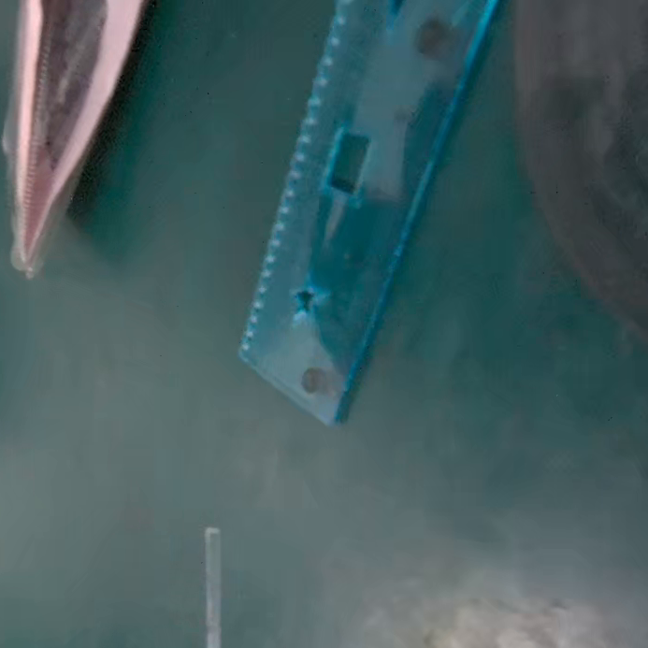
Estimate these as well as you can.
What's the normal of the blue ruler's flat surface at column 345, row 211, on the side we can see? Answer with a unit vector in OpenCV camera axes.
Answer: (-0.67, -0.13, -0.73)
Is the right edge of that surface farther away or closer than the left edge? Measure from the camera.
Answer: Closer.
